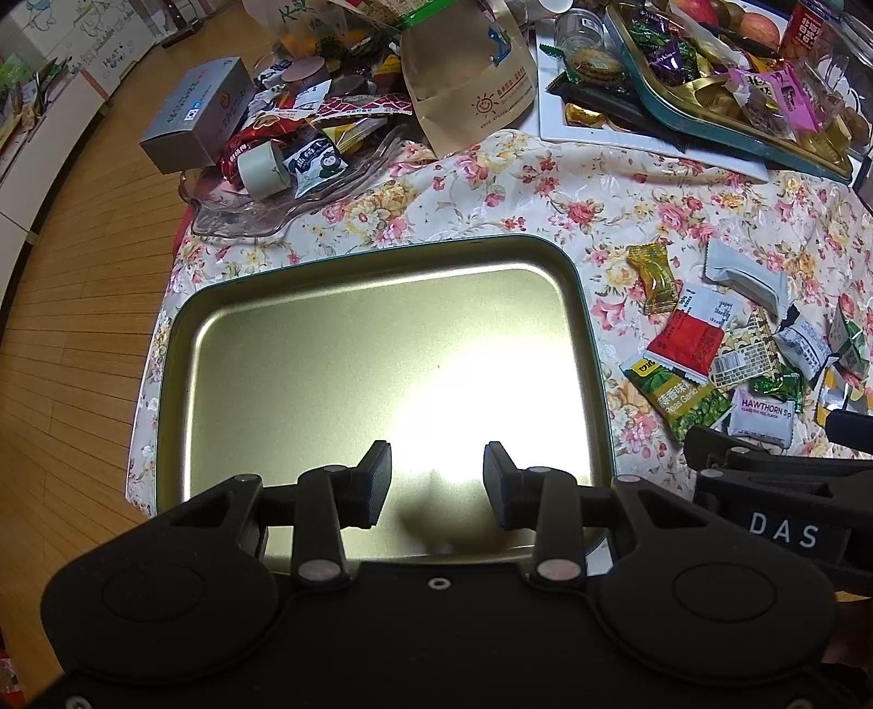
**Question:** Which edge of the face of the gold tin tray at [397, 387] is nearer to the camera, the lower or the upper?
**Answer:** The lower edge

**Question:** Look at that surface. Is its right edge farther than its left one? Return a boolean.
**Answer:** False

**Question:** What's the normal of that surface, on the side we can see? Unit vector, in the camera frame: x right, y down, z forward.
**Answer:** [-0.12, -0.29, -0.95]

